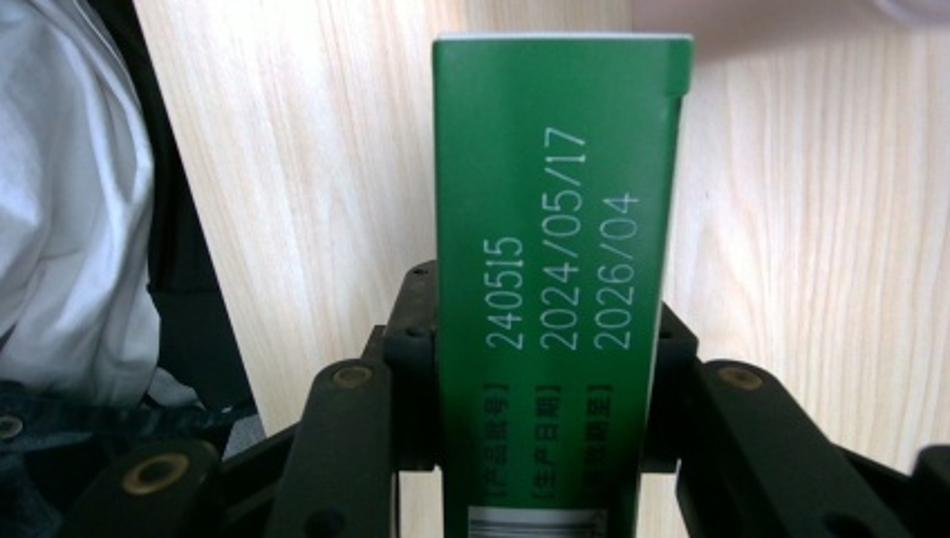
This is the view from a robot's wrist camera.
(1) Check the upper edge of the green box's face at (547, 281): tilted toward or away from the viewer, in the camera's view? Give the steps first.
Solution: Normal (right, down, forward): (-0.04, 0.30, -0.95)
Result: toward
